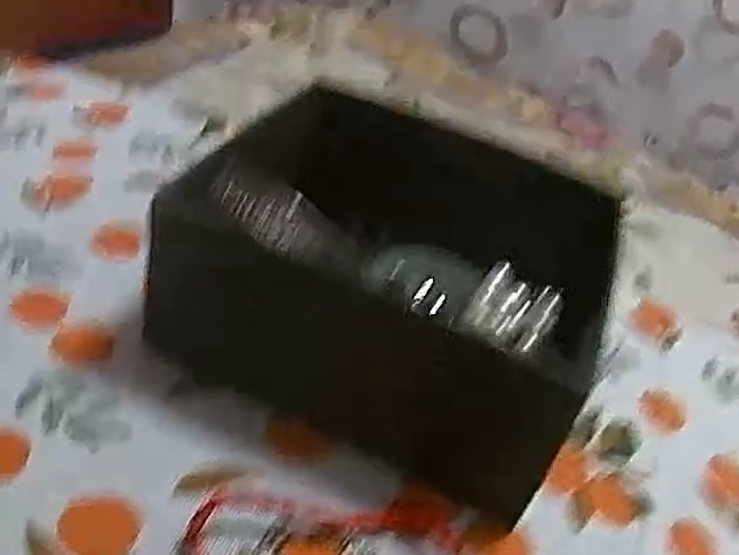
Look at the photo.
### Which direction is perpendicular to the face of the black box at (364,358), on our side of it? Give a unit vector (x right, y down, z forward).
x=-0.35, y=0.47, z=-0.81

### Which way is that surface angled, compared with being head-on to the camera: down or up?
Down

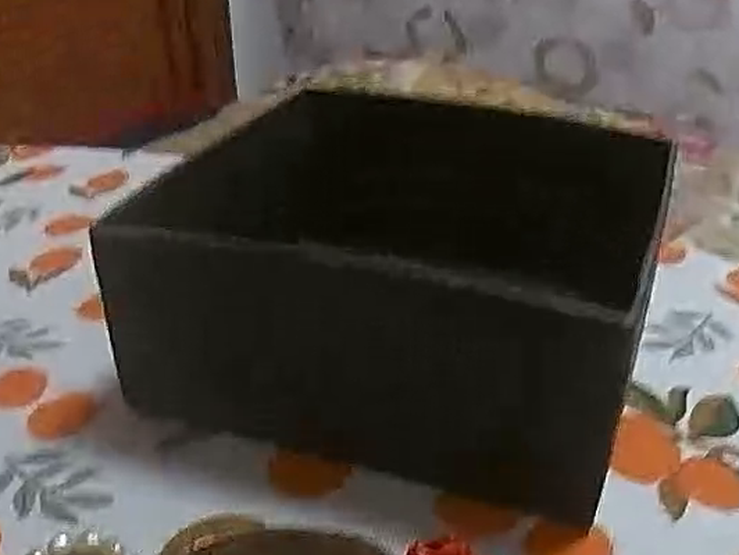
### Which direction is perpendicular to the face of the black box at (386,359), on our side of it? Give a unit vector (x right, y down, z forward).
x=-0.37, y=0.46, z=-0.81

